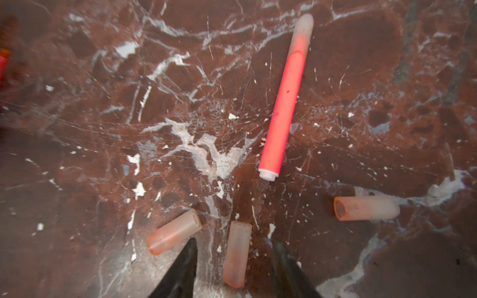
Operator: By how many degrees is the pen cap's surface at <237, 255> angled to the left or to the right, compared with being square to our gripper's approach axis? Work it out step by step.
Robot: Normal (right, down, forward): [-0.01, -0.19, -0.98]
Fingers: [-0.04, -0.44, 0.89]
Result: 4° left
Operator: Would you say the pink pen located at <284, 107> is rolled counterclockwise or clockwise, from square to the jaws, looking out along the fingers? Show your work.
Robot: Ends: upper <307, 13>; lower <267, 180>
Axis, lower to upper (right, down, forward): [0.28, -0.94, 0.18]
Fingers: [-0.04, -0.44, 0.89]
Result: CW
